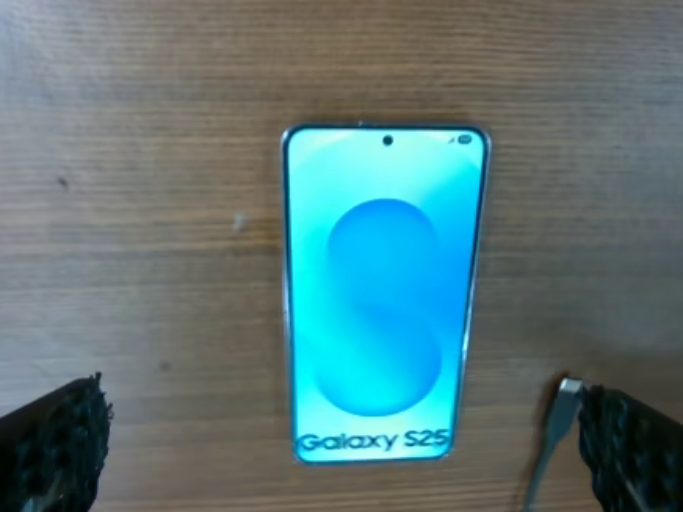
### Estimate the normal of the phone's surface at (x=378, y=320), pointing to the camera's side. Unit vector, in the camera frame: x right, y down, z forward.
[0.08, 0.38, -0.92]

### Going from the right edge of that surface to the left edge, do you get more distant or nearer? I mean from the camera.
Nearer.

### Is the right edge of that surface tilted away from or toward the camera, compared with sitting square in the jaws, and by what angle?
6 degrees away.

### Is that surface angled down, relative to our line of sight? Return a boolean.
True

